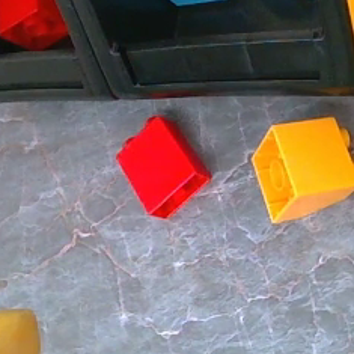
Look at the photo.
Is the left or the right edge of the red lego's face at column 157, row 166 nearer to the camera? the right edge
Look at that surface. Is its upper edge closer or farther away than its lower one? farther away
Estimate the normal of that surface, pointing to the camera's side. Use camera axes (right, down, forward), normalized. (-0.55, -0.17, -0.82)
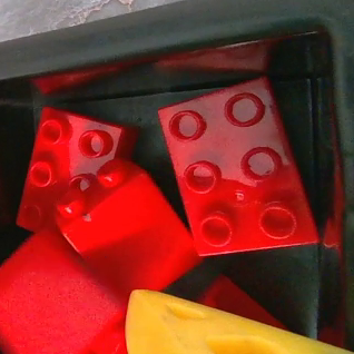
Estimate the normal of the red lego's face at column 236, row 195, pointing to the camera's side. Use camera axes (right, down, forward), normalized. (-0.23, 0.09, -0.97)
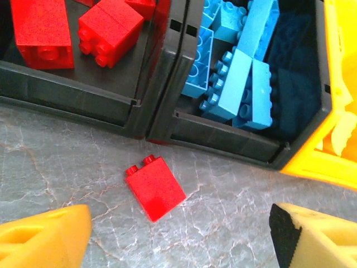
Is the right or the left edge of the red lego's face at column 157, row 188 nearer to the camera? the left edge
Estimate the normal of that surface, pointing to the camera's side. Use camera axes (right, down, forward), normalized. (0.34, -0.24, -0.91)
